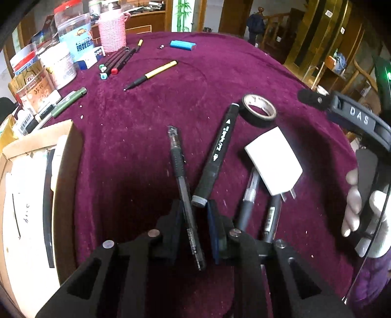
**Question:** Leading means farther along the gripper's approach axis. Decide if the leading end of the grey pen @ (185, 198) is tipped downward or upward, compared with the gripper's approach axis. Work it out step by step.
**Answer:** Ends: upper (172, 125); lower (201, 270)
Axis, lower to upper (right, down, forward): (-0.21, -0.84, 0.50)
Fingers: (-0.02, -0.23, 0.97)
Result: Upward

